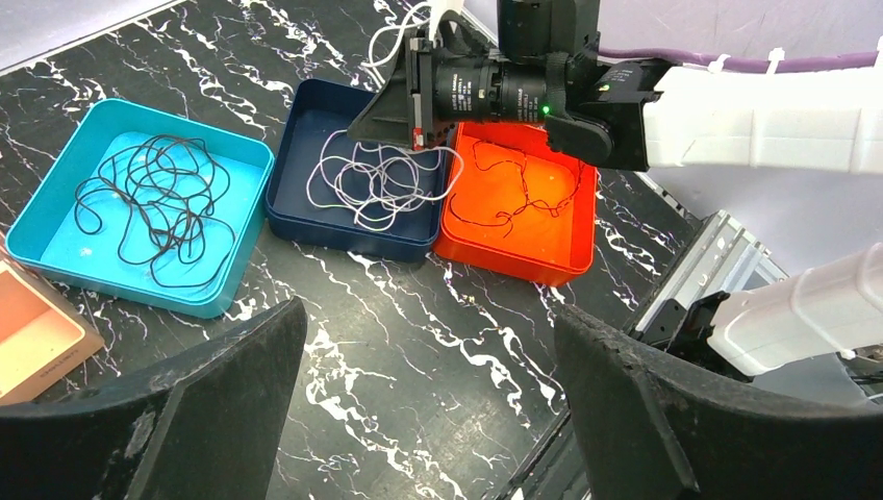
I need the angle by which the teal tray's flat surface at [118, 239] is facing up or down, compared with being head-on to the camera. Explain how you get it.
Normal (right, down, forward): (0.25, -0.37, -0.89)
Result: up by 24 degrees
